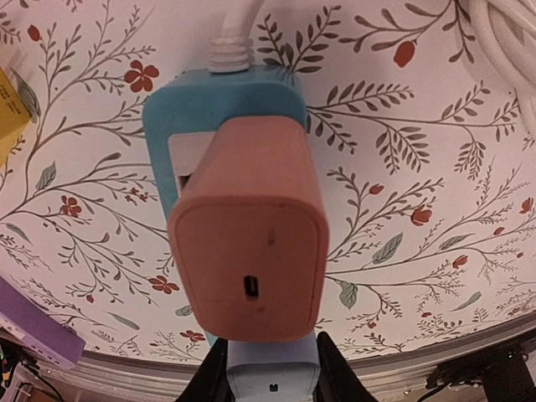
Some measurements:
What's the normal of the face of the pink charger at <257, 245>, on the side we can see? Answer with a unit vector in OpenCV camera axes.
(-0.05, 0.49, -0.87)
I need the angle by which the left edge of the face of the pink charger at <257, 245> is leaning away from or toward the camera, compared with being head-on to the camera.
away by 6°
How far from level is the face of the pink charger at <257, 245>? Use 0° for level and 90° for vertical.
4°
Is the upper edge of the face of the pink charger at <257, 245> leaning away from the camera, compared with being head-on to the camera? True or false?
false
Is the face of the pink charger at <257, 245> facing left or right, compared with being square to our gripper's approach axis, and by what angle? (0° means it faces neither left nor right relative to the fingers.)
left by 3°
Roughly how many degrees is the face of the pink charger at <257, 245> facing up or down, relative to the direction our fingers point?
down by 4°
